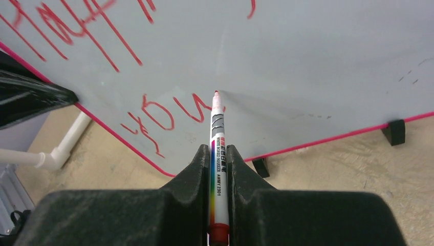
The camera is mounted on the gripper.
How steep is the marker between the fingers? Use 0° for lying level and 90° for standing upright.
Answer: 33°.
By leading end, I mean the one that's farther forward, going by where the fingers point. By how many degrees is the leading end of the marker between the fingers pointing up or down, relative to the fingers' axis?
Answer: Down by 15°.
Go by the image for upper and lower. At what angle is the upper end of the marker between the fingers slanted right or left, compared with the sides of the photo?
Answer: Left by 1°.
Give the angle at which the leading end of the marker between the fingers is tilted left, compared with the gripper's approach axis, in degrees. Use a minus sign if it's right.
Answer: 1
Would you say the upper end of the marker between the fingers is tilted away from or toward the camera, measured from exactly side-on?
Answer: Away from the camera.
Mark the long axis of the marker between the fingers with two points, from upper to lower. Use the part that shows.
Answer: (216,90) and (219,245)
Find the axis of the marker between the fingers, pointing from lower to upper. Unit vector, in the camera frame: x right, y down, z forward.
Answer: [-0.01, -0.52, 0.86]
